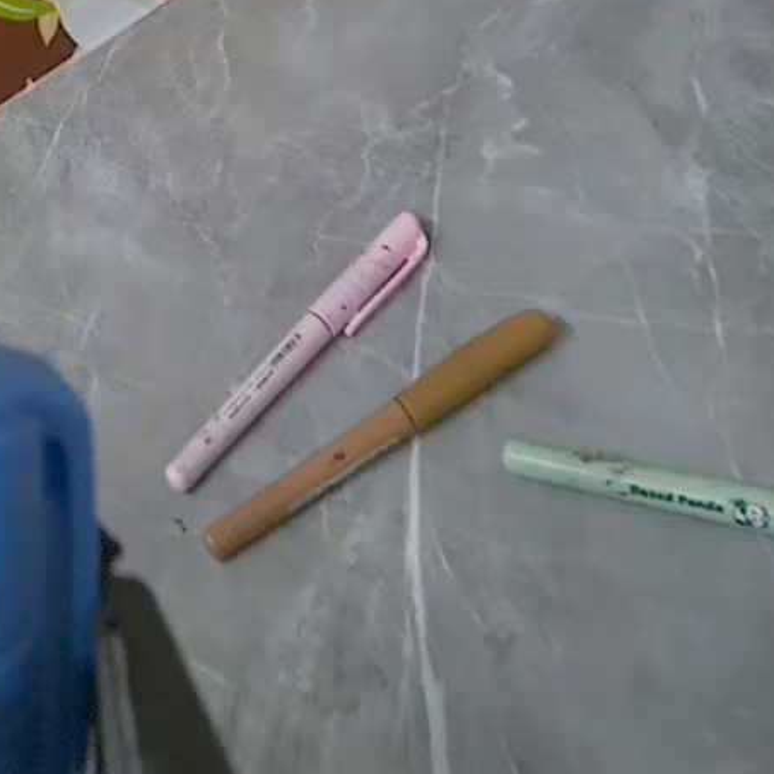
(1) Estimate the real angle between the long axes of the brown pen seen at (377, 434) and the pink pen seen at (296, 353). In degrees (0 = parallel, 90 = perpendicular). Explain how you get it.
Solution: Ends: left (208, 551); right (551, 315)
Axis, right to left (right, down, forward): [-0.81, 0.55, -0.20]
Other ends: upper (423, 225); lower (168, 482)
Other axis, lower to upper: [0.67, -0.66, 0.34]
Result: 14 deg
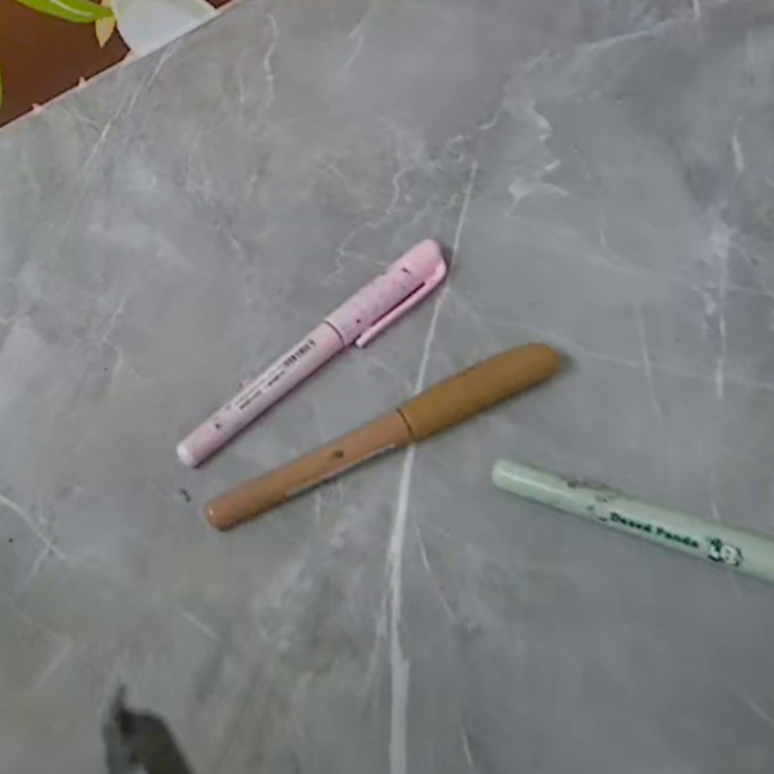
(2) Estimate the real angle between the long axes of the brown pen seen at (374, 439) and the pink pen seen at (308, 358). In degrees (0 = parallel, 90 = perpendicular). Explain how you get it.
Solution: Ends: right (556, 350); left (207, 520)
Axis, left to right (right, down, forward): [0.87, -0.45, 0.21]
Other ends: right (444, 253); left (178, 457)
Other axis, left to right: [0.74, -0.58, 0.34]
Result: 13 deg
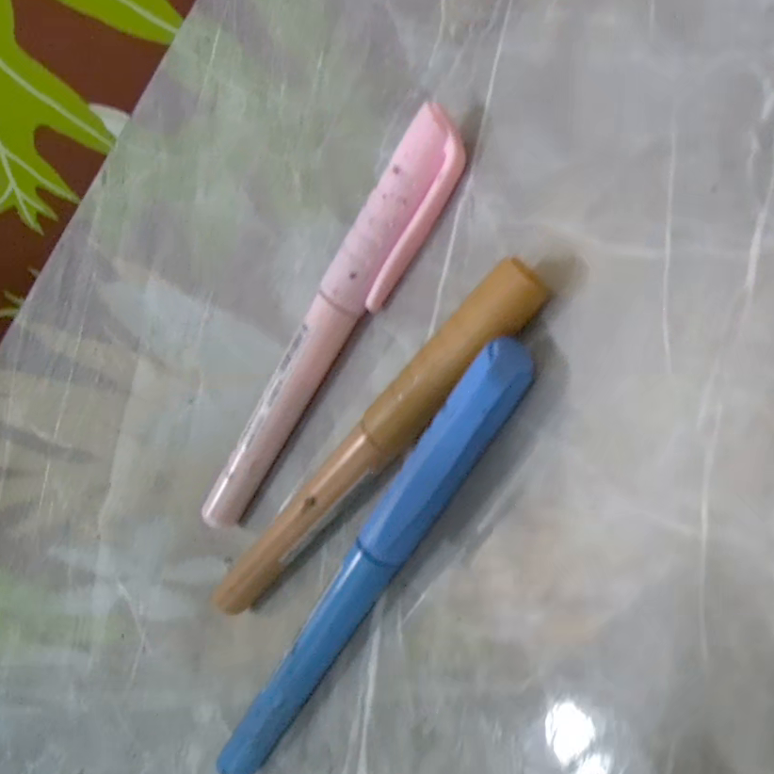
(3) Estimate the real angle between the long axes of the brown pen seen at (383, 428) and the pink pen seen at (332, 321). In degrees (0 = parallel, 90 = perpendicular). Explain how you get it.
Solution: Ends: upper (530, 267); lower (219, 609)
Axis, lower to upper (right, down, forward): [0.57, -0.64, -0.51]
Other ends: upper (454, 119); lower (210, 525)
Other axis, lower to upper: [0.52, -0.78, -0.34]
Result: 13 deg
